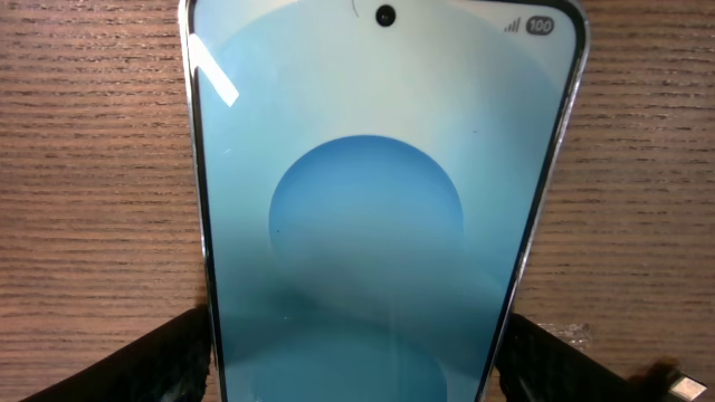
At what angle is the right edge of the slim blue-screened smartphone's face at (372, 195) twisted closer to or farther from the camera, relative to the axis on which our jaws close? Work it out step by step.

Normal (right, down, forward): (0.03, 0.36, -0.93)
Line between the fingertips: (1.00, 0.01, 0.00)
Result: 2° farther from the camera

